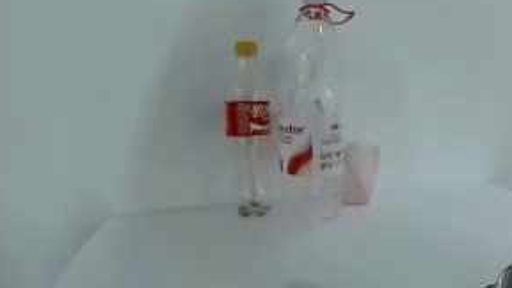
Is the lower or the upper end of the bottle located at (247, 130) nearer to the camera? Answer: Upper
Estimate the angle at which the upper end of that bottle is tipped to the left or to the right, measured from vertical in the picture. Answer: Left by 1 degree
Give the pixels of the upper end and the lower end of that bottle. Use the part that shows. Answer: (248, 41) and (250, 215)
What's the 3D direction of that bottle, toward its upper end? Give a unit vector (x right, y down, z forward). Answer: x=-0.01, y=-0.97, z=-0.22
